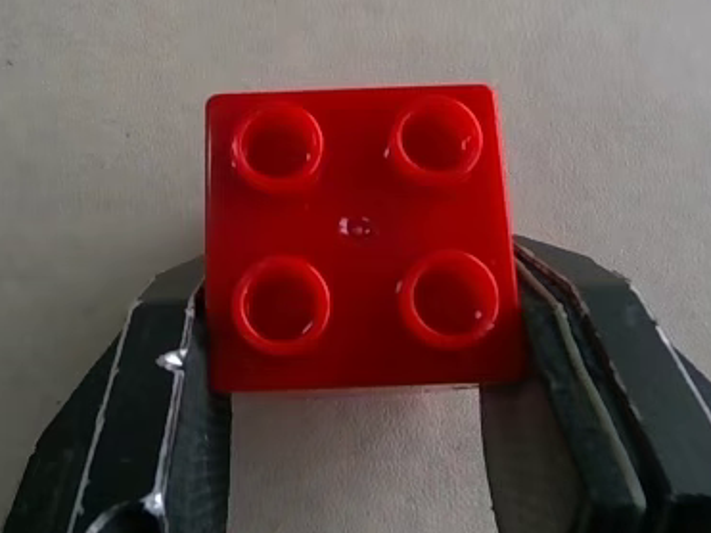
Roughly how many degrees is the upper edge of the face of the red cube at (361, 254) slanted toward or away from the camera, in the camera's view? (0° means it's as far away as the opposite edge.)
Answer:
9 deg away
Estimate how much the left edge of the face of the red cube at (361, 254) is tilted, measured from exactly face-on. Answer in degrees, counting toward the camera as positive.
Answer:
1
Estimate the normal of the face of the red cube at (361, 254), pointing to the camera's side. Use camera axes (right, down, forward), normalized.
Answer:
[0.01, -0.15, -0.99]
